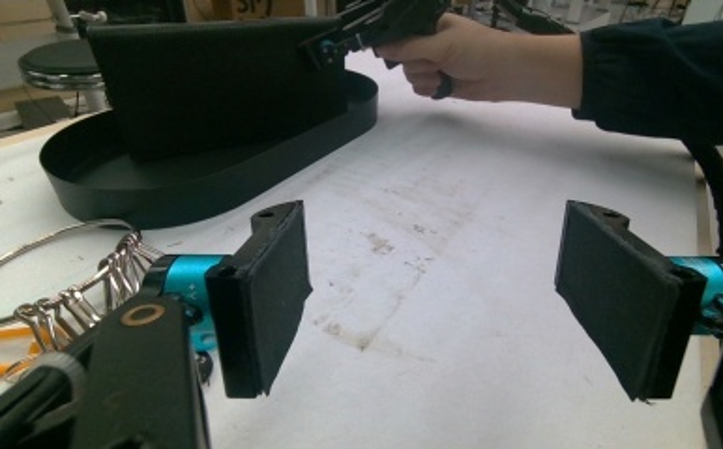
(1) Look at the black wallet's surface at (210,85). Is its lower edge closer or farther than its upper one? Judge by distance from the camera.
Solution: farther
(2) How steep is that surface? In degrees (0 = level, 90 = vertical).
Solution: 84 degrees
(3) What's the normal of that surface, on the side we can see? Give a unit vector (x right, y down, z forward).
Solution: (0.43, 0.45, -0.78)
